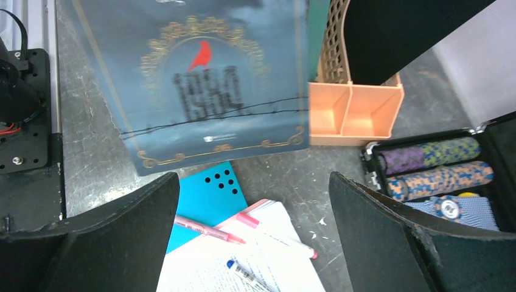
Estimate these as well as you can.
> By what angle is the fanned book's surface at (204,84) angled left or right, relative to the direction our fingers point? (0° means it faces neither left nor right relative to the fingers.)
Right by 8 degrees
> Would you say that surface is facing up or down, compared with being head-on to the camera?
Down
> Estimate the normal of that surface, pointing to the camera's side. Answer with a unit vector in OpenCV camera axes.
x=0.14, y=0.54, z=-0.83
